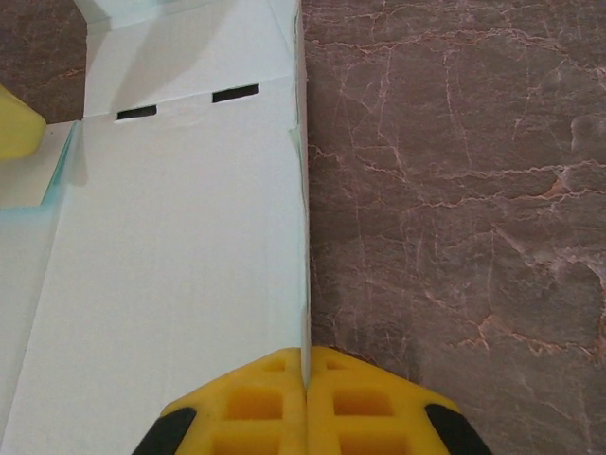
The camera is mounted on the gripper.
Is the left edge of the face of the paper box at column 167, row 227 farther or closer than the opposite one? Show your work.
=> Normal (right, down, forward): x=-0.20, y=-0.30, z=-0.93
Result: Farther
